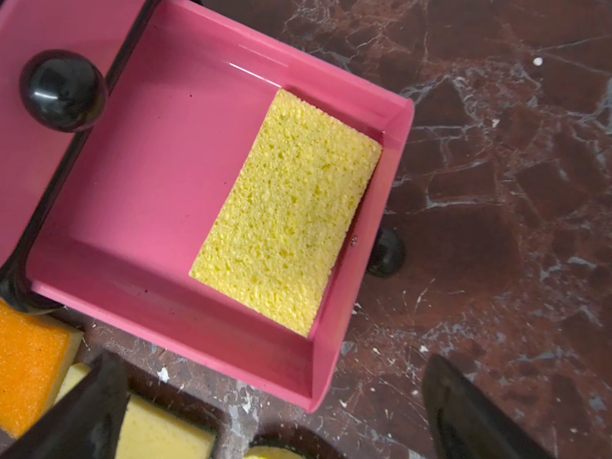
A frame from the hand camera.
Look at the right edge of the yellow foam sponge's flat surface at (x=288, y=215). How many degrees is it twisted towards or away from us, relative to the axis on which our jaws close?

Away by 6°.

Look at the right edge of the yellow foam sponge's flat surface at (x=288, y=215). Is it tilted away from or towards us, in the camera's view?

Away.

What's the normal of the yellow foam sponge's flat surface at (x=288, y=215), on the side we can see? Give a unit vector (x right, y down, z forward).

[0.20, -0.02, -0.98]

